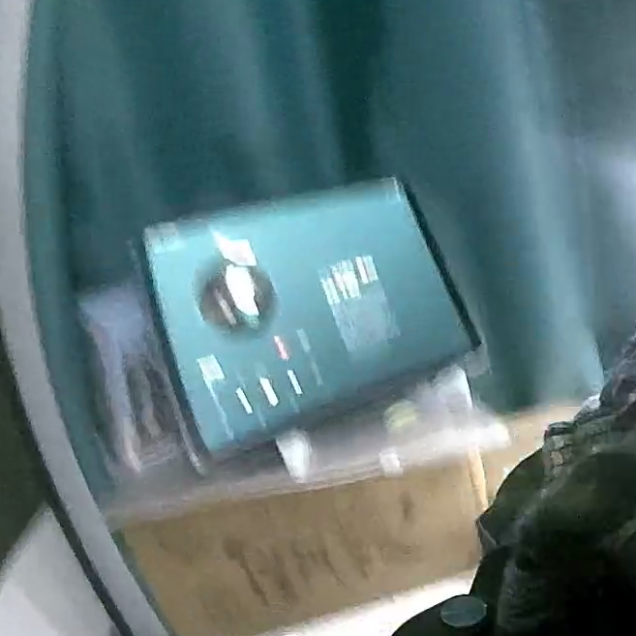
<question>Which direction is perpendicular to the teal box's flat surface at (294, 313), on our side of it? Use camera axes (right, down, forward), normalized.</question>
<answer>x=0.25, y=-0.26, z=-0.93</answer>
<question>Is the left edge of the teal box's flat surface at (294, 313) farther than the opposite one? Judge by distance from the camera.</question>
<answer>No</answer>
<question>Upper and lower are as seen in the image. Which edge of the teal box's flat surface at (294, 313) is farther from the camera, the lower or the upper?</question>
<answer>Upper</answer>
